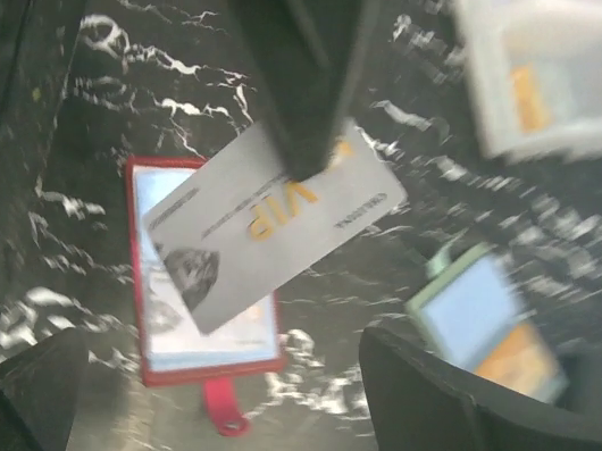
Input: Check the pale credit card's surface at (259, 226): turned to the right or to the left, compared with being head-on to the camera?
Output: To the left
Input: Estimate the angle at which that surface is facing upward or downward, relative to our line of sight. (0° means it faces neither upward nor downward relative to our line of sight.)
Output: Upward by 3°
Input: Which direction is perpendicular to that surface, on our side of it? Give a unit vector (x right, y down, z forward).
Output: [-0.28, -0.06, -0.96]
